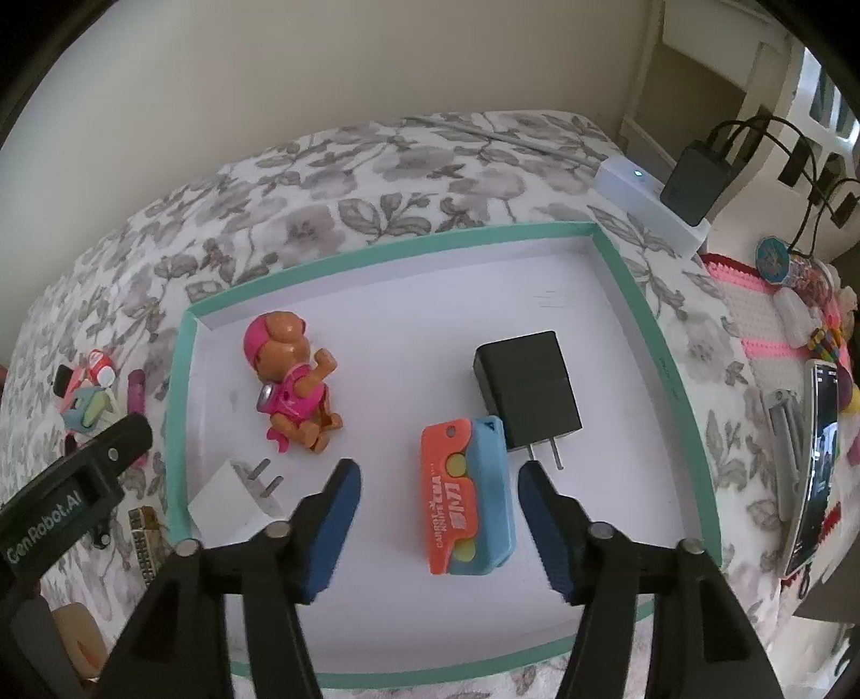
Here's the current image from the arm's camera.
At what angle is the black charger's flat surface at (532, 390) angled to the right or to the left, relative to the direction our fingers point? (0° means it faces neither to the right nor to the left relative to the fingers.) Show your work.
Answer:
Normal (right, down, forward): (-0.02, -0.37, -0.93)
Fingers: (0.02, -0.17, 0.99)
Result: 0°
